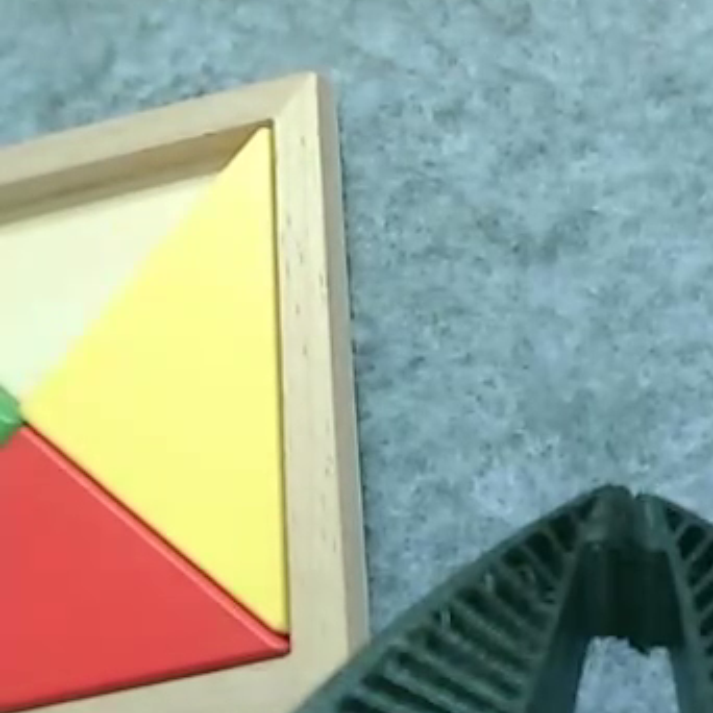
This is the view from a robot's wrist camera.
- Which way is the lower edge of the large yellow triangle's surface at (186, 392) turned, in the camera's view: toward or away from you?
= Toward
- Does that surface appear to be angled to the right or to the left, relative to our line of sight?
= Left
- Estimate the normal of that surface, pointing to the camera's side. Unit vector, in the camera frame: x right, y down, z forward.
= (-0.44, -0.32, -0.84)
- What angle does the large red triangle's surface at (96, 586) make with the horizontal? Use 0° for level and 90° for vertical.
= 1°
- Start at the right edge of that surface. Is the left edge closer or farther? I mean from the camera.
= Farther
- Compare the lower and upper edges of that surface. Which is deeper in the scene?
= Upper
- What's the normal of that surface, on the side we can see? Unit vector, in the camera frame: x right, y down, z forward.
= (-0.45, -0.31, -0.84)
